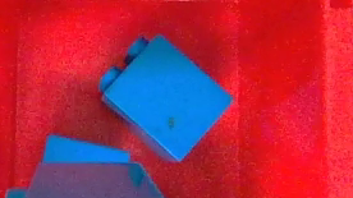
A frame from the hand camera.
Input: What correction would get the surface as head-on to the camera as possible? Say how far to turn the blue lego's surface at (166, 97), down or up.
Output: turn it 8° down
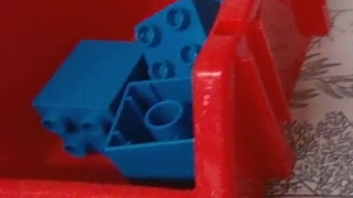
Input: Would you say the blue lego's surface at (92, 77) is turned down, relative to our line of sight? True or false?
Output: false
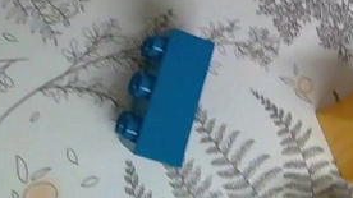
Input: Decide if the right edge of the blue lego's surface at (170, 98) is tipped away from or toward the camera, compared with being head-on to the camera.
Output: away
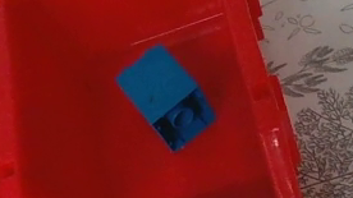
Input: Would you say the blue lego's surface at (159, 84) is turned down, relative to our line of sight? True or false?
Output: false
